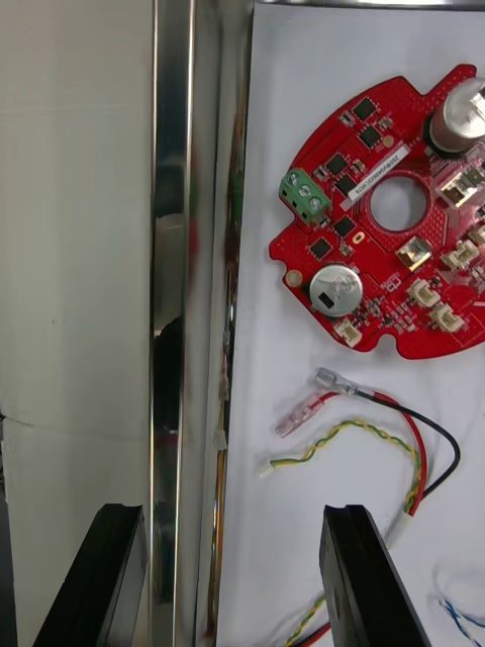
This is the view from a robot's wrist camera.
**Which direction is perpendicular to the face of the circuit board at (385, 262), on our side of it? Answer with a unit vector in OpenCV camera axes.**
(-0.18, 0.12, -0.98)

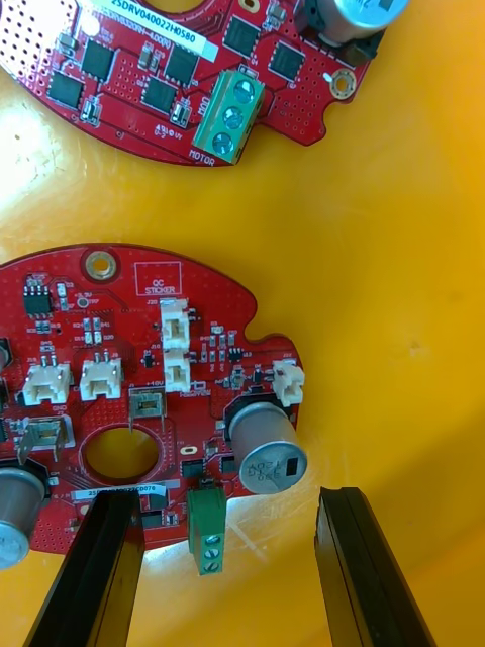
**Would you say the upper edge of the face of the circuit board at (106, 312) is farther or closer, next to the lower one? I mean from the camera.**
Closer

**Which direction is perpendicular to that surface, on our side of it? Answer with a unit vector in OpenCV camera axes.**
(0.20, 0.41, -0.89)

